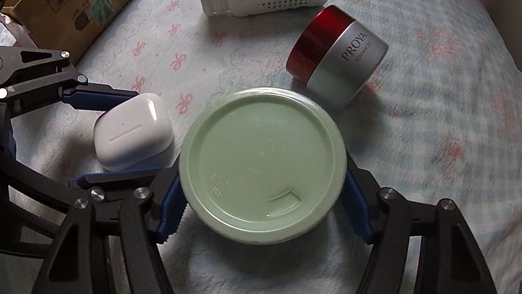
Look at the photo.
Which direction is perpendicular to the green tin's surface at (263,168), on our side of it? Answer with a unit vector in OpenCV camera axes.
(-0.13, -0.34, -0.93)

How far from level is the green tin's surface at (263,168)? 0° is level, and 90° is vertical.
5 degrees

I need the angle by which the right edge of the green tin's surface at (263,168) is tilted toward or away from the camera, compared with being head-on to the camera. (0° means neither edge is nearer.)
toward by 7 degrees

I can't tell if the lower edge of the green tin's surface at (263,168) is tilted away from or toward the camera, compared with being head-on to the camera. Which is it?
toward

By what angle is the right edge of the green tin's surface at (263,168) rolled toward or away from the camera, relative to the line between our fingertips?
toward by 7 degrees

